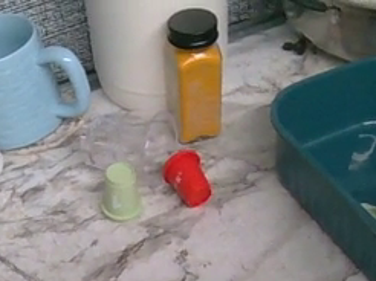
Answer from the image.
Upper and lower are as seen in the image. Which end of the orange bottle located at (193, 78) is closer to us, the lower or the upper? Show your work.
Ends: upper (189, 8); lower (197, 141)
Axis, lower to upper (right, down, forward): (-0.08, -0.84, -0.53)
Result: The upper end.
